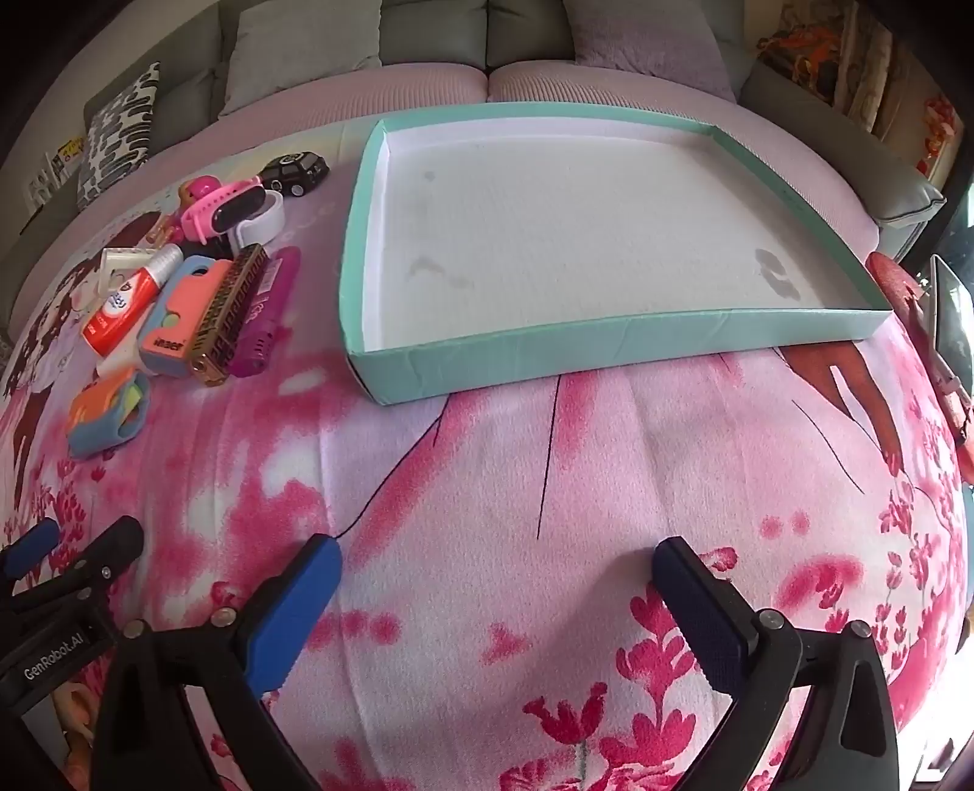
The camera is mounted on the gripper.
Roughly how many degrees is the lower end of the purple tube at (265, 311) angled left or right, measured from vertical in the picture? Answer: left by 19 deg
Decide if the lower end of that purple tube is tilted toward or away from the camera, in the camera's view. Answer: toward
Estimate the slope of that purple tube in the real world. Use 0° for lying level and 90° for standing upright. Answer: 2 deg
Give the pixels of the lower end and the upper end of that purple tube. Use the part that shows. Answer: (244, 379) and (292, 245)
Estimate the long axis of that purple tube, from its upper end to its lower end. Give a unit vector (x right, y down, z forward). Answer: (0.11, 0.84, -0.53)
